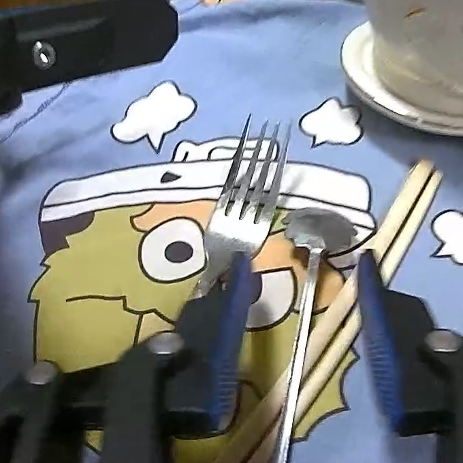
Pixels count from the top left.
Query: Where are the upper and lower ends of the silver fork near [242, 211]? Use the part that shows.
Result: [285, 123] and [201, 300]
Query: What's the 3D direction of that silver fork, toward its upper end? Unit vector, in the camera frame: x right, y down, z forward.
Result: [0.38, -0.79, 0.47]
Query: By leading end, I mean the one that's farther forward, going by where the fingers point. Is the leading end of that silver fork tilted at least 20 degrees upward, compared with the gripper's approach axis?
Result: Yes.
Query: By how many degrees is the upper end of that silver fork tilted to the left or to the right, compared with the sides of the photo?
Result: 26 degrees right.
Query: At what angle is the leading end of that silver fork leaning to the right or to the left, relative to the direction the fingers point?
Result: 20 degrees right.
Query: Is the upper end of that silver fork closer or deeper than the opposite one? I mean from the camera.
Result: Deeper.
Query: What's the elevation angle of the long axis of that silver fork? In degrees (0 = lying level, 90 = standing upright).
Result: 0 degrees.
